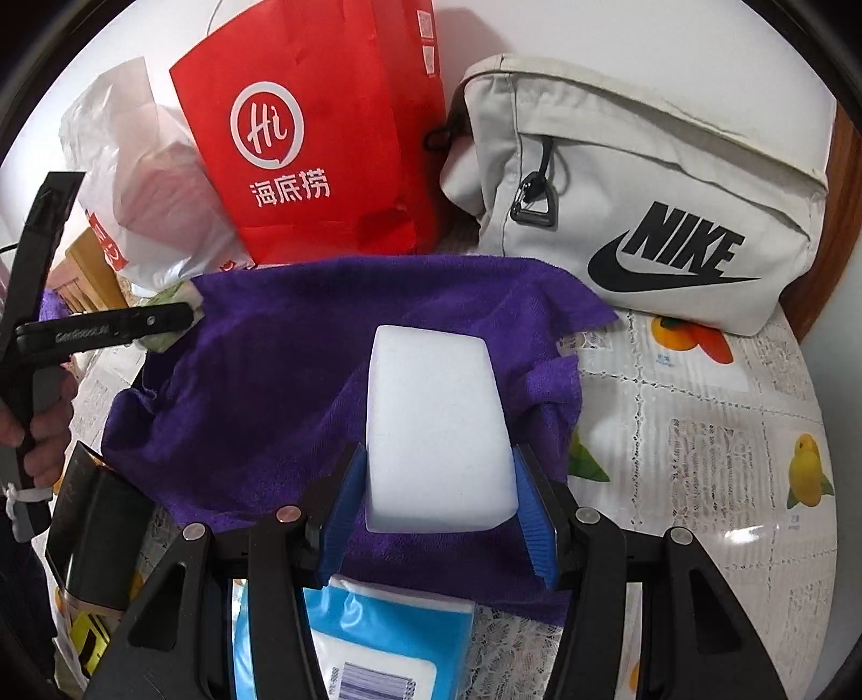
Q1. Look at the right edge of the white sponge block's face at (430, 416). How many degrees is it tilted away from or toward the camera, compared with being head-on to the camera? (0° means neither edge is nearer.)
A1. away from the camera by 6 degrees

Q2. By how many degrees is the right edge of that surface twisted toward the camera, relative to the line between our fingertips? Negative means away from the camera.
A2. -6

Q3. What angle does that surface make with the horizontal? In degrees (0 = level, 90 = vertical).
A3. 12 degrees

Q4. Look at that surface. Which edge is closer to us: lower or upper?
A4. the lower edge

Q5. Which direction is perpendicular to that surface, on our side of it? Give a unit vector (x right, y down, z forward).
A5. [0.09, -0.70, -0.71]

